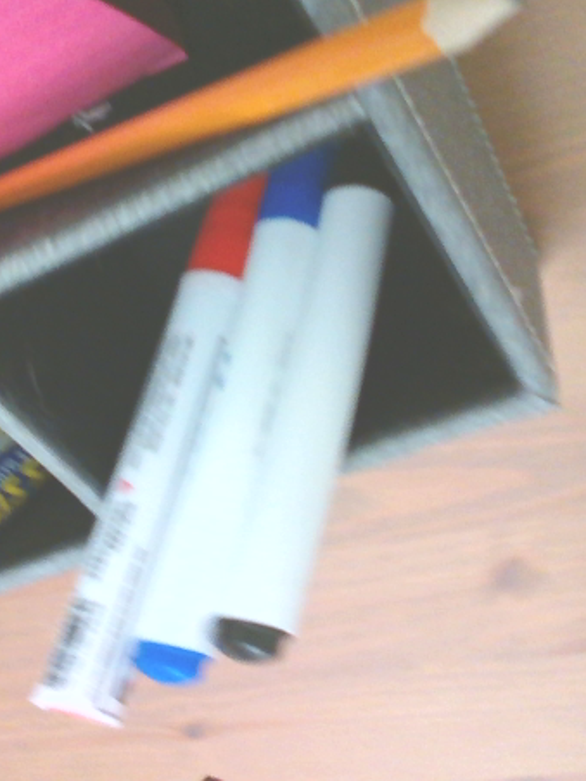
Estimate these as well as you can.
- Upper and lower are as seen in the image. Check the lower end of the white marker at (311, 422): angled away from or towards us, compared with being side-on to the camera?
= Towards.
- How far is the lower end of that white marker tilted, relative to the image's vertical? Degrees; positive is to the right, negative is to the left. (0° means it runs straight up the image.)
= -15
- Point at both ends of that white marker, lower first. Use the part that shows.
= (248, 662) and (373, 187)
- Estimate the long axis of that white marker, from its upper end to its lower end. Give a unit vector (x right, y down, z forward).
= [-0.25, 0.90, -0.36]
